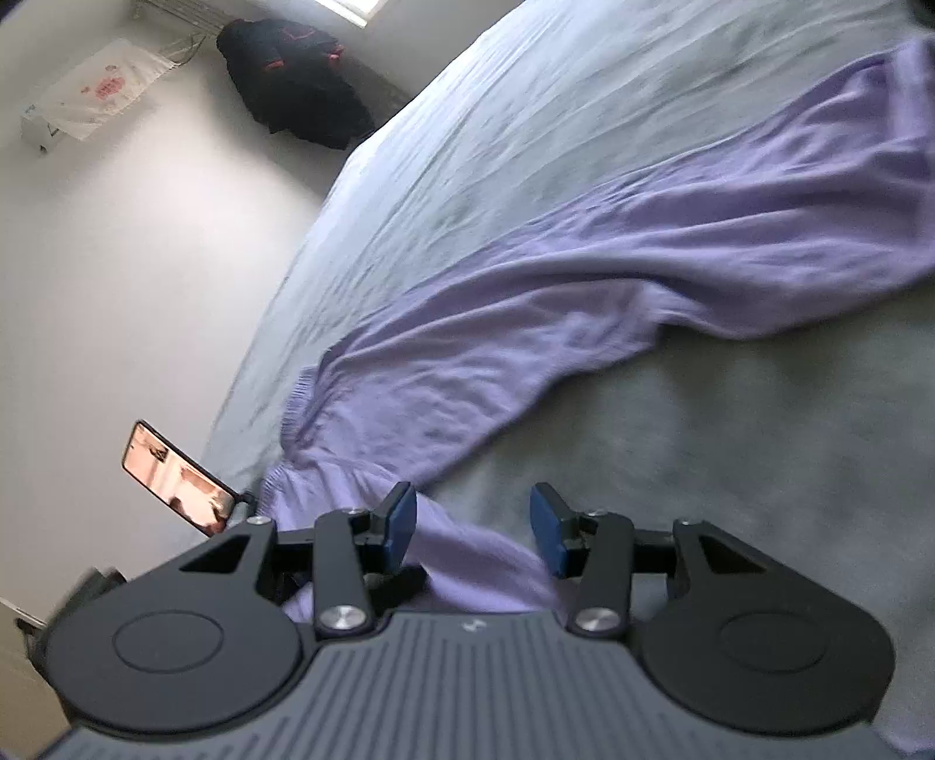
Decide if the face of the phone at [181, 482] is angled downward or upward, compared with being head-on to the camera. Down.
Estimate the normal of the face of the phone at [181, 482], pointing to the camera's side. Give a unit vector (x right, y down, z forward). [0.12, 0.10, -0.99]
